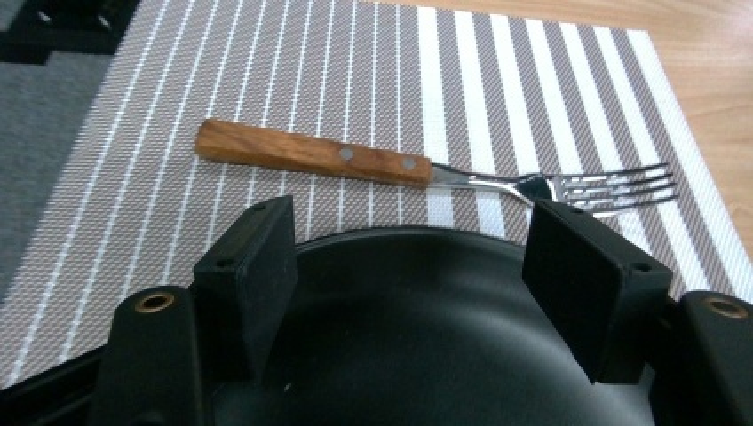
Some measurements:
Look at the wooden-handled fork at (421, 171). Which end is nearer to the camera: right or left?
The left end.
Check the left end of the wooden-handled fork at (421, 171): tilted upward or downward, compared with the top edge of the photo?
Up.
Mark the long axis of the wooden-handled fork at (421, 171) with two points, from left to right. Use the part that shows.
(196, 138) and (673, 208)
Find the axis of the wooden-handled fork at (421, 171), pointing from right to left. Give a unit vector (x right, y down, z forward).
(-0.98, -0.12, -0.15)
